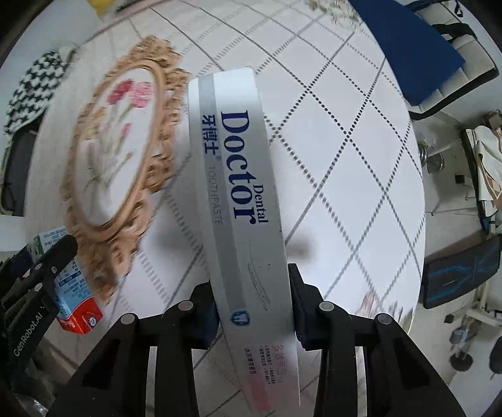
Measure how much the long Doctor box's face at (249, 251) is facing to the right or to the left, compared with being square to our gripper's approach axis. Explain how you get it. Normal (right, down, forward): [0.05, 0.00, -1.00]
Fingers: [0.02, -0.21, 0.98]
Result: 4 degrees right
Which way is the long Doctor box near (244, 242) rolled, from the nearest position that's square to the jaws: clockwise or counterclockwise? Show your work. Ends: upper (221, 70); lower (275, 411)
Axis, lower to upper (right, down, forward): [-0.15, -0.99, -0.01]
Fingers: [0.02, -0.21, 0.98]
Result: CCW
